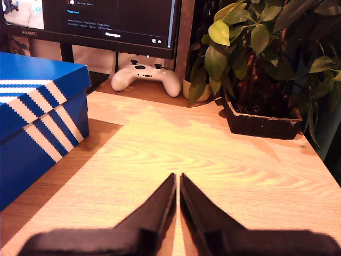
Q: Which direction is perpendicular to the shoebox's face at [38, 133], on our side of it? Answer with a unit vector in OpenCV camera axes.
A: (0.95, 0.27, -0.16)
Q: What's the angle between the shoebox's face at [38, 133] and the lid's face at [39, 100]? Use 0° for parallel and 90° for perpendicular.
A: 7°
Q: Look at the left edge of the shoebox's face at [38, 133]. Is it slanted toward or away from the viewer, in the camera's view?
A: toward
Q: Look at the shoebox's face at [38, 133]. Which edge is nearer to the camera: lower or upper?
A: upper
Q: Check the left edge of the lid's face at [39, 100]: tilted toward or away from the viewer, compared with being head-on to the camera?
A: toward
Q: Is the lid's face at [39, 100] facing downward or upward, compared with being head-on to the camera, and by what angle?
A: 10° down
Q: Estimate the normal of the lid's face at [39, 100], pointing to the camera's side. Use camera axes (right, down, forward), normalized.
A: (0.96, 0.16, -0.22)
